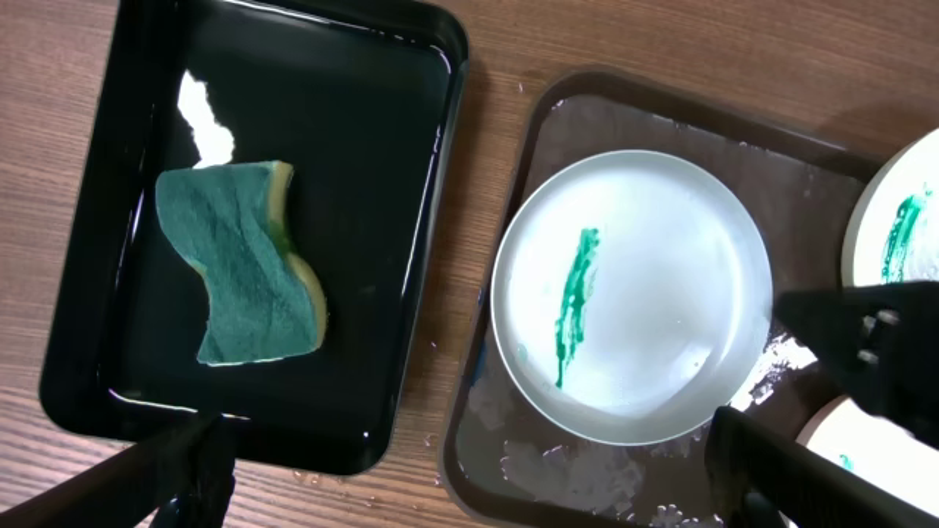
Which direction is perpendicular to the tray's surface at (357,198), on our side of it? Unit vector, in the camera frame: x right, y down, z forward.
(0.10, 0.00, -0.99)
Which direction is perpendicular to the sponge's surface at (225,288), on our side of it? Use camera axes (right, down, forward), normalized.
(0.11, 0.03, -0.99)
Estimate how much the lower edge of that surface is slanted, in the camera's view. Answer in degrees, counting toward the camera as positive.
-5
